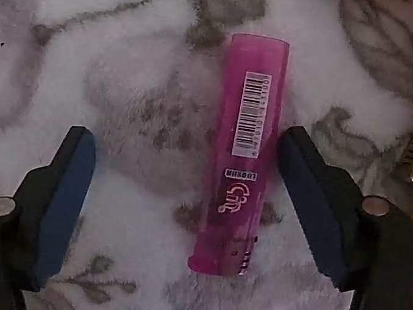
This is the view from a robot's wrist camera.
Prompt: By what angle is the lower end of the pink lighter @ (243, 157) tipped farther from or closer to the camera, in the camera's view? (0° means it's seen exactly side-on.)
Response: 8° farther

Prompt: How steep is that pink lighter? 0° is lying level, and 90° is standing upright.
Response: 0°

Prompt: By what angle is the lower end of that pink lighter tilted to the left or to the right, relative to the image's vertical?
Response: 9° left

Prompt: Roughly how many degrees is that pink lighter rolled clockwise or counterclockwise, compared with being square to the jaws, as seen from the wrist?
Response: 9° CW

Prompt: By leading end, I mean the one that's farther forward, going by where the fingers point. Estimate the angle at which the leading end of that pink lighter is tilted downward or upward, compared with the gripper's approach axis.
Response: 65° up

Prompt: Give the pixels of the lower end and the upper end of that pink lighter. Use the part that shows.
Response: (222, 276) and (259, 35)

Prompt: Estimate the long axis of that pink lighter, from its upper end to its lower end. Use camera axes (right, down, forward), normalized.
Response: [-0.14, 0.98, 0.13]

